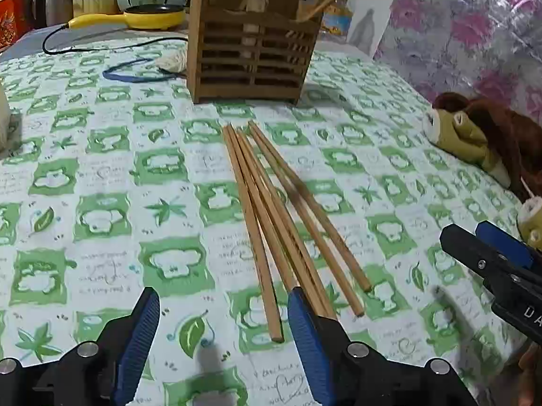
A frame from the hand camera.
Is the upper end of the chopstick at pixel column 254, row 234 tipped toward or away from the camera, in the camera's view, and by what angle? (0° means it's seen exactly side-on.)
40° away from the camera.

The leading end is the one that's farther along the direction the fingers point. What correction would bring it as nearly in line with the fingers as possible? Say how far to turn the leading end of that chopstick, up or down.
Turn it 36° down.

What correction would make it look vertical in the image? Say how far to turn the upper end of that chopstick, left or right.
Turn it 14° right.

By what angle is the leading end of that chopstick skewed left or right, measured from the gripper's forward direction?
10° left.

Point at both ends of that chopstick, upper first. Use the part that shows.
column 226, row 127 and column 279, row 342

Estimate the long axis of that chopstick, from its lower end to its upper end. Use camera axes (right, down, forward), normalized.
(-0.24, -0.74, 0.63)

